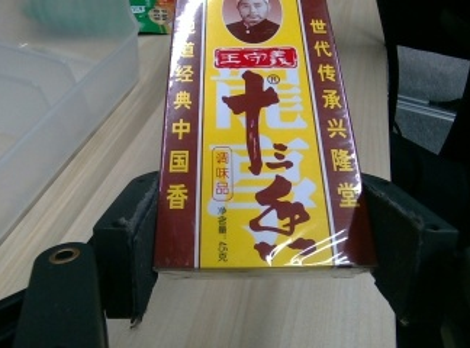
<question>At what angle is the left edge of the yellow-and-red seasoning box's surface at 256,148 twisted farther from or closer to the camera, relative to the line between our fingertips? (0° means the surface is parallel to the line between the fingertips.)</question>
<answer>0°.</answer>
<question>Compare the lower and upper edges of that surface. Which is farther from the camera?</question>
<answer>The upper edge.</answer>
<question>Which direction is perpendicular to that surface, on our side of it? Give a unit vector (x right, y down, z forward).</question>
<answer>[0.02, -0.40, -0.92]</answer>
